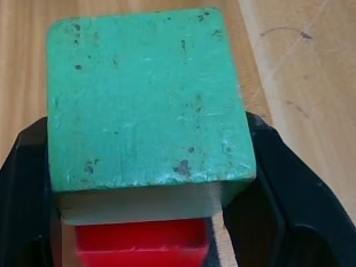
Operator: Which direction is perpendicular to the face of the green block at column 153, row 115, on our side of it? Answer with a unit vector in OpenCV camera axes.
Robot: (0.12, -0.35, -0.93)
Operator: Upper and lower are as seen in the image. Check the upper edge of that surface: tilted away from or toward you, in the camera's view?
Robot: Away
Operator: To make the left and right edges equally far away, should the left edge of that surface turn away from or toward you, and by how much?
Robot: Turn it 4° away from me
